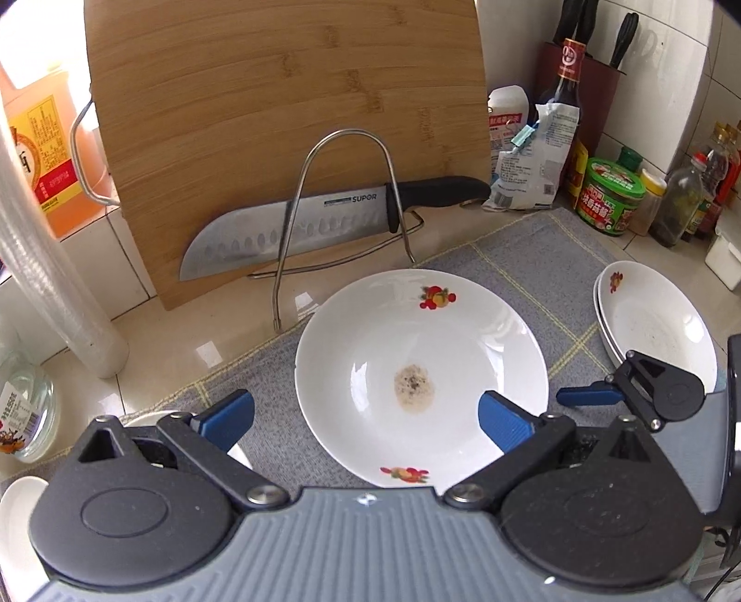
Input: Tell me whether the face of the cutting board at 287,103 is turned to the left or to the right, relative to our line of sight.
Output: to the right
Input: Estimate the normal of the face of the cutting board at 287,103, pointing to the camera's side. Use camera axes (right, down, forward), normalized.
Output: (0.55, 0.39, -0.74)
